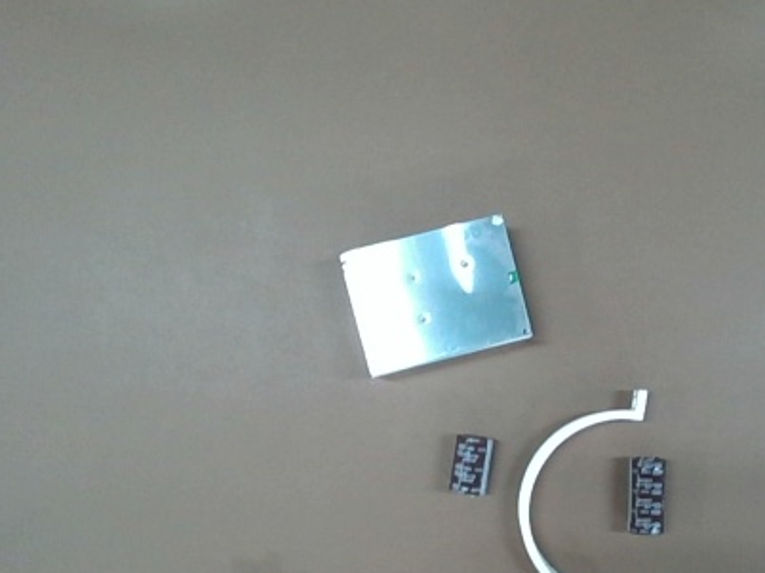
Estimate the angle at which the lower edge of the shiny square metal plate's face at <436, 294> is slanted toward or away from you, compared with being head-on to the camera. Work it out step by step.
Normal (right, down, forward): x=-0.11, y=-0.10, z=-0.99
Result: 5 deg toward me.

